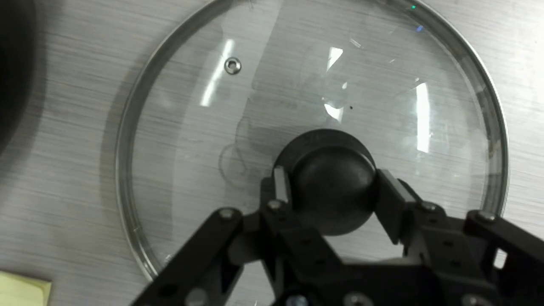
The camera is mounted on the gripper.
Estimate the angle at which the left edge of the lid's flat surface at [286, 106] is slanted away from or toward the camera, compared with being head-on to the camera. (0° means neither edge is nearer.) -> Toward by 4°.
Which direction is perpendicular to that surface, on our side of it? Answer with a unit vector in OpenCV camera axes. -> x=0.03, y=0.08, z=-1.00
